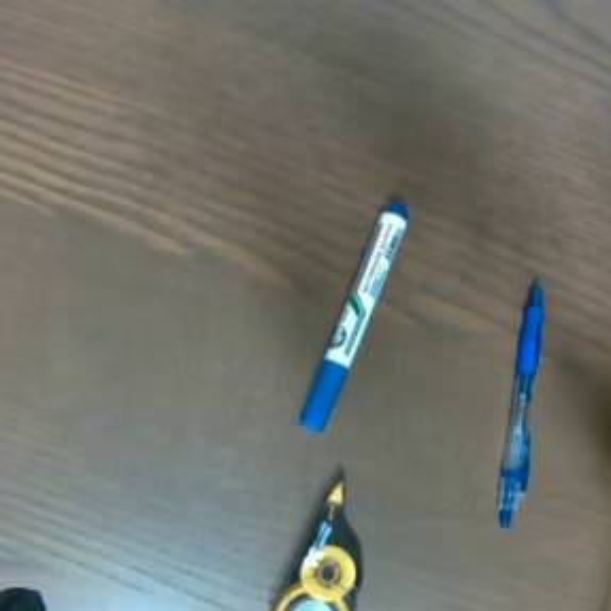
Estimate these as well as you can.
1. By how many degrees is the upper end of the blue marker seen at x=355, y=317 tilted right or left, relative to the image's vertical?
22 degrees right.
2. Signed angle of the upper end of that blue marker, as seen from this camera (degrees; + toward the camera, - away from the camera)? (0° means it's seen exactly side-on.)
-15
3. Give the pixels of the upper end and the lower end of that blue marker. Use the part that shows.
x=401, y=203 and x=310, y=428
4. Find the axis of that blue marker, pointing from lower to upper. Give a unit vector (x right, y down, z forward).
[0.38, -0.90, 0.23]
